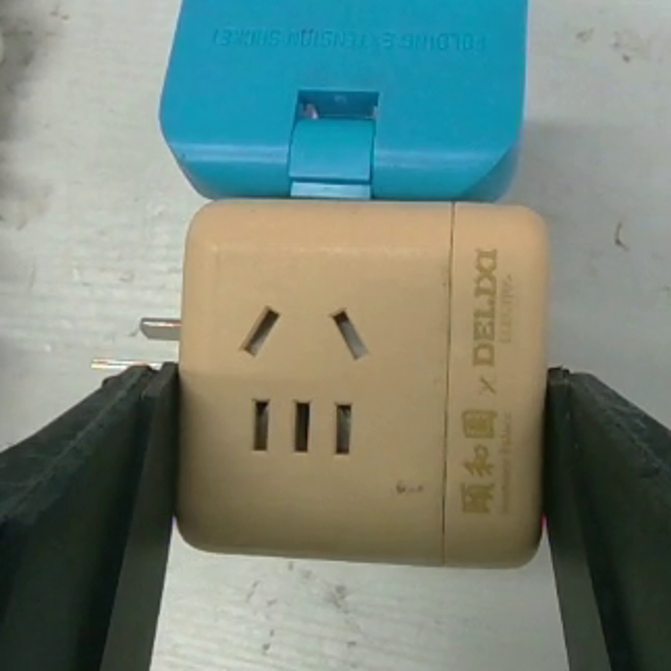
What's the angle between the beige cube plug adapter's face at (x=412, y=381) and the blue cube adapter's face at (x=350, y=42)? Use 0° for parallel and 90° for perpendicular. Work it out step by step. Normal (right, down, forward): [-0.16, 0.03, -0.99]
Other normal: [-0.14, -0.34, -0.93]
Result: 22 degrees.
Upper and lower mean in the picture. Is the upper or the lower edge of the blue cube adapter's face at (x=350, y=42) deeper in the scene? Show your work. Normal (right, down, forward): [-0.14, -0.34, -0.93]
Result: Upper.
